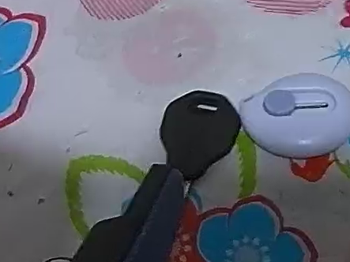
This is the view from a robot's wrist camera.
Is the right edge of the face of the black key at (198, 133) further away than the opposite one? nope
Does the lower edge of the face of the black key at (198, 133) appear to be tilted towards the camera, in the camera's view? yep
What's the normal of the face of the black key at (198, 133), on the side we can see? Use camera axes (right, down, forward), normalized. (-0.21, -0.51, -0.83)
